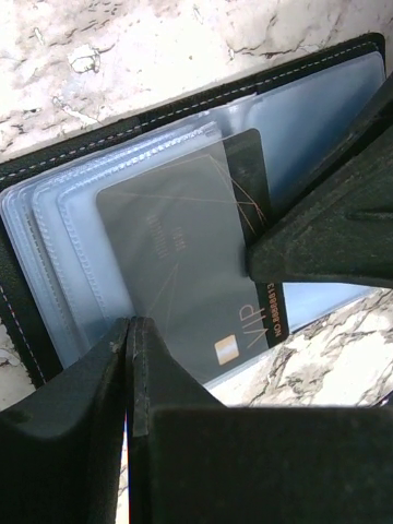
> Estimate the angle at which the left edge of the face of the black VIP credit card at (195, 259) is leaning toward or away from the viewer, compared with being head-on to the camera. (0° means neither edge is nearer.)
32 deg toward
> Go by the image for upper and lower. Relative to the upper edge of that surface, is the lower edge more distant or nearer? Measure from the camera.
More distant
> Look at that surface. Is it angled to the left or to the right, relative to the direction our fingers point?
Right
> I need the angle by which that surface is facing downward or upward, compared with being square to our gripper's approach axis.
32 deg up
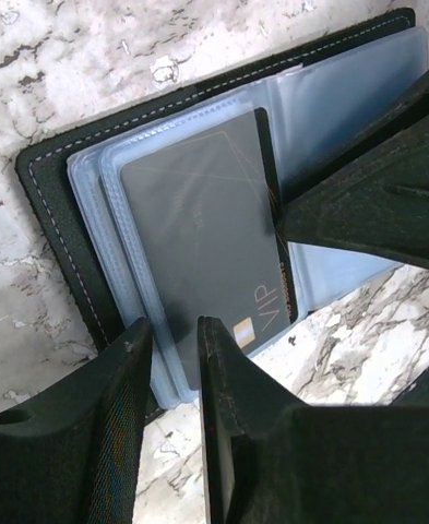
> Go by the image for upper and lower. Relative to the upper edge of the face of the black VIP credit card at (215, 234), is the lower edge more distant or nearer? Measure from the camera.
More distant
